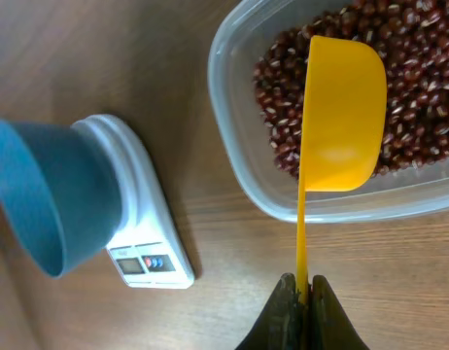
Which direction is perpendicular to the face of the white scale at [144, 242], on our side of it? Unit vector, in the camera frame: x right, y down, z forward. [-0.67, 0.35, -0.65]
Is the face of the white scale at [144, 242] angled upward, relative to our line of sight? No
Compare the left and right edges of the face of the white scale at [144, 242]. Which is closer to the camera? Right
